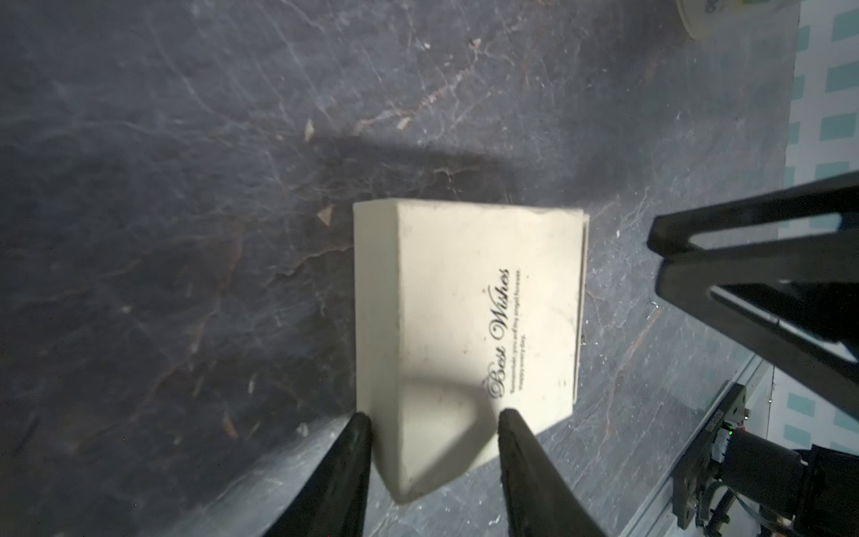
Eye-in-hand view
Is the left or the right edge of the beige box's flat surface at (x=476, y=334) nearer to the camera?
the left edge
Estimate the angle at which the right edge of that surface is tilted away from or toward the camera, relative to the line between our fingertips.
32 degrees away from the camera
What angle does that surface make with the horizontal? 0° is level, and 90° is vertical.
2 degrees
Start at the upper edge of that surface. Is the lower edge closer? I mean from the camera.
no
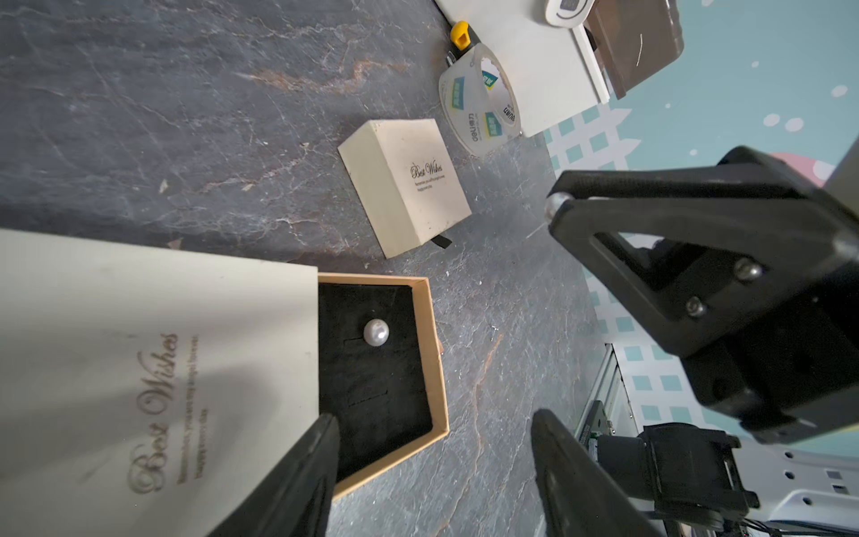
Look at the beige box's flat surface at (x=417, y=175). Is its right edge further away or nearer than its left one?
further away
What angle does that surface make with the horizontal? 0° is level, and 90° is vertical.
1 degree
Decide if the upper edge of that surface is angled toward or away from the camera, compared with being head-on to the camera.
away from the camera
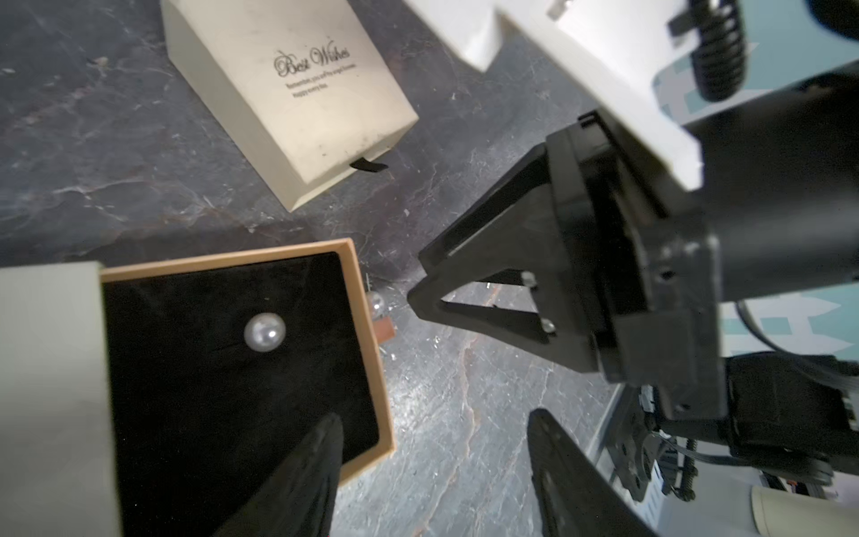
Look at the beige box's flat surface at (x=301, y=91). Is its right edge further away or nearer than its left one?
further away
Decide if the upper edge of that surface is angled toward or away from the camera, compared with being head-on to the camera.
away from the camera
